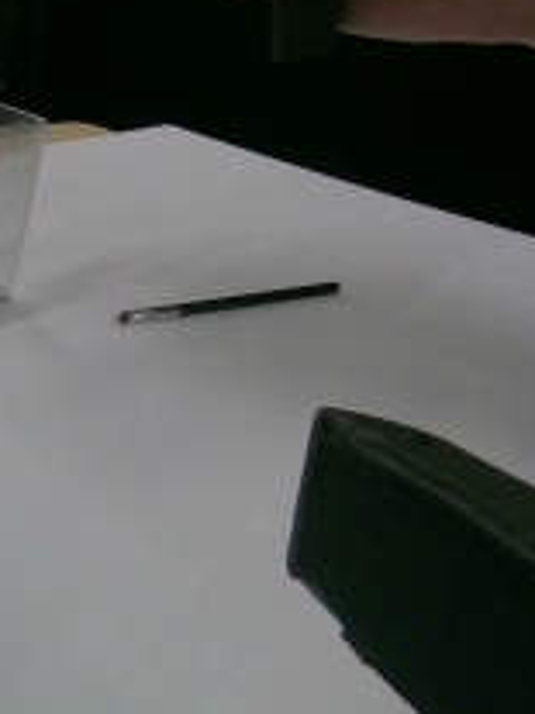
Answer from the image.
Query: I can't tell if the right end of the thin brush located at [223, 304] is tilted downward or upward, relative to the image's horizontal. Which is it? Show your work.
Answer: Ends: right [340, 286]; left [118, 319]
Result: up
